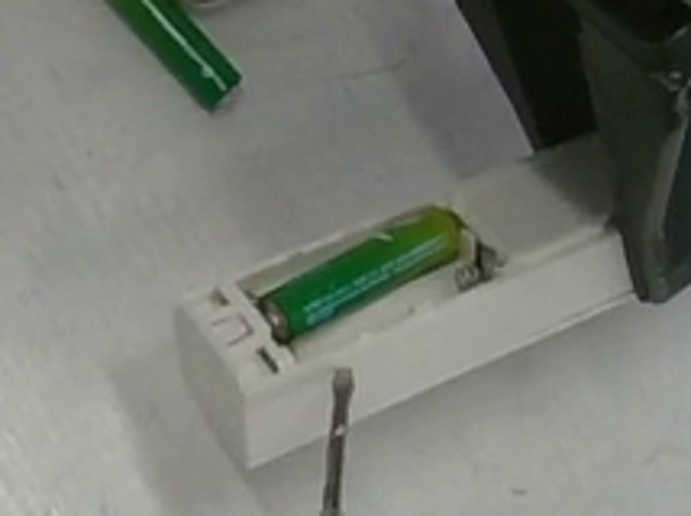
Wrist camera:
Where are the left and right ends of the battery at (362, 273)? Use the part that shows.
(266, 323) and (460, 222)
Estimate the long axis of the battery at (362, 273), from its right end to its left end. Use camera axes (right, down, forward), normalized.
[-0.78, 0.38, -0.50]
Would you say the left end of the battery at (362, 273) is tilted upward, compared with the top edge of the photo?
no
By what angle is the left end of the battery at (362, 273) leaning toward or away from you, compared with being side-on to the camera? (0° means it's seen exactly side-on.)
31° toward
